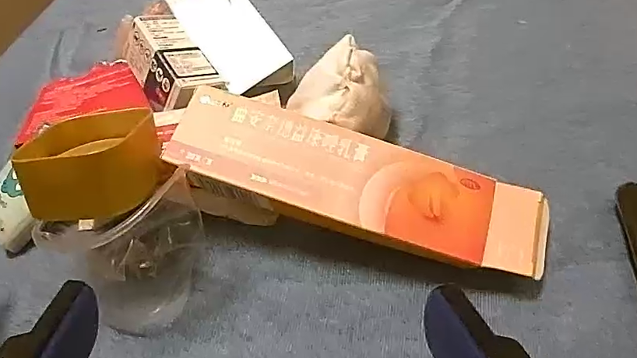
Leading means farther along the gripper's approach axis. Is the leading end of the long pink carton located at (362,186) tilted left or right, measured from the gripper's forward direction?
Left

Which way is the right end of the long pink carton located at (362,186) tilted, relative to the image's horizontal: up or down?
Down

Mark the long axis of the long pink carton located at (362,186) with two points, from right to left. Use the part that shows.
(551,252) and (170,120)

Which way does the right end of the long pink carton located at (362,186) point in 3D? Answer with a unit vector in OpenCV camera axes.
x=0.94, y=0.33, z=-0.12

